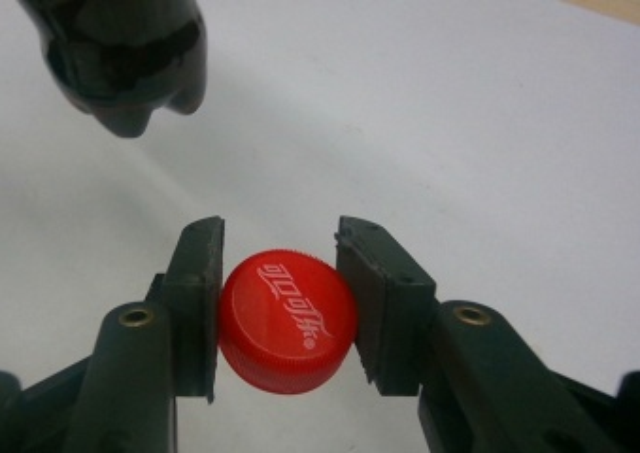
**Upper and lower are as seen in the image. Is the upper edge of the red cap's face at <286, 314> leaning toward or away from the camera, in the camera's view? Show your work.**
Normal (right, down, forward): x=0.20, y=-0.60, z=-0.77
Result: Away from the camera

